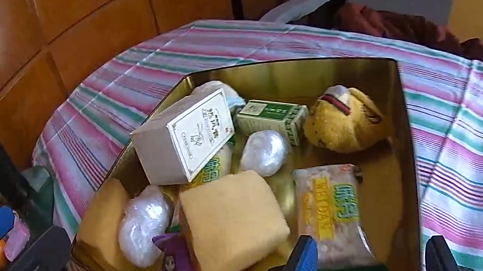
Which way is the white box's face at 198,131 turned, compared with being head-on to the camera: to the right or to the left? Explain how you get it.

Normal (right, down, forward): x=0.87, y=-0.10, z=-0.48
Result: To the right

